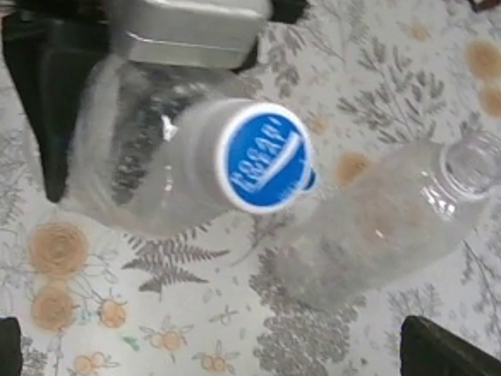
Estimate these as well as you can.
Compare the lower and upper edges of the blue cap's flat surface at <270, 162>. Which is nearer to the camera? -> upper
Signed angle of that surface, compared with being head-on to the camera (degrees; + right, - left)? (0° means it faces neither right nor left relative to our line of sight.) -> 27
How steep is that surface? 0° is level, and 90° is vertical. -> 31°
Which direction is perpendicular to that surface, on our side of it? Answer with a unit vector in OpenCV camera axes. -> [0.42, 0.18, -0.89]
